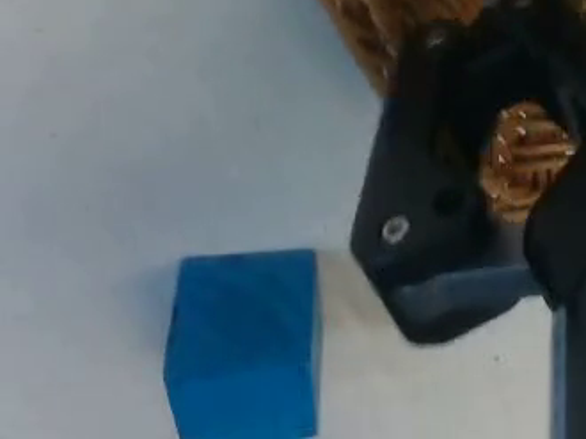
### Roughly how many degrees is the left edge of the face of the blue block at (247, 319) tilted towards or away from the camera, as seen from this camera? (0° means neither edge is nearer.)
8° away.

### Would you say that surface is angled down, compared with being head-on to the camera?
No.

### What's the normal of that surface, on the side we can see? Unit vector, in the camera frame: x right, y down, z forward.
x=-0.08, y=-0.63, z=-0.77

